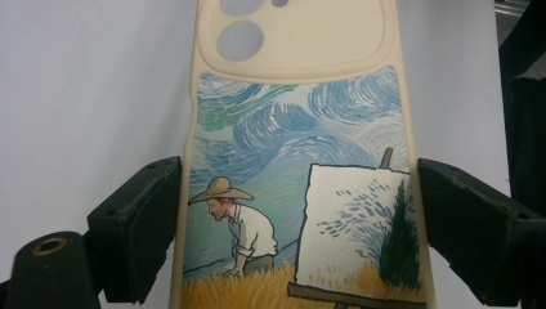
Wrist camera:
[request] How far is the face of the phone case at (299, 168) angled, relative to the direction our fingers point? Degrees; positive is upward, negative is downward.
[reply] 36
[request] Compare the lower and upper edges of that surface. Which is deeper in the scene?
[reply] The upper edge
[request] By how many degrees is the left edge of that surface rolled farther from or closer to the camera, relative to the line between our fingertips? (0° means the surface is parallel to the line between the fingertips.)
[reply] Farther from the camera by 1°
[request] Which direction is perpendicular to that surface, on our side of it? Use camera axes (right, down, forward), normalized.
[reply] [-0.02, -0.32, -0.95]
